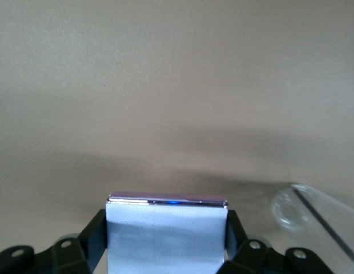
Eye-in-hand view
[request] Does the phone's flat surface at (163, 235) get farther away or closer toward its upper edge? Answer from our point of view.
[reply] Closer
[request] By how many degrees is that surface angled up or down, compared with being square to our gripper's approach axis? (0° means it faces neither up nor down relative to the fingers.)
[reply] Down by 1 degree
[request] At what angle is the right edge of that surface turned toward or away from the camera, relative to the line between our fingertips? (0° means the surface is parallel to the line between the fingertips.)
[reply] Toward by 1 degree
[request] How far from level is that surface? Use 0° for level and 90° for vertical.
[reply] 5 degrees
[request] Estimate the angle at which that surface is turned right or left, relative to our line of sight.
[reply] Left by 7 degrees
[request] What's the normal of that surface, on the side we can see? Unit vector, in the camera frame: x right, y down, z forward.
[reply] [-0.05, 0.13, -0.99]
